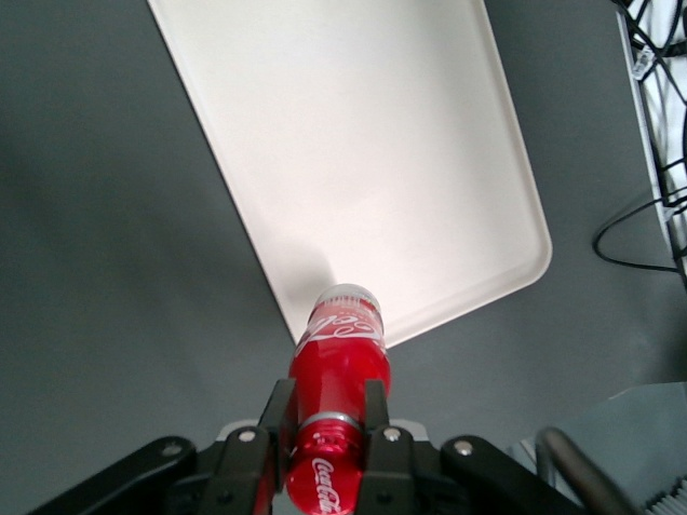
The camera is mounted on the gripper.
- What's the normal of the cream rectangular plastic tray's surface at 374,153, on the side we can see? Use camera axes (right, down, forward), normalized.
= (0.17, 0.14, -0.98)
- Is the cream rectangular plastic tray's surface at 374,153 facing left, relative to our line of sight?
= No
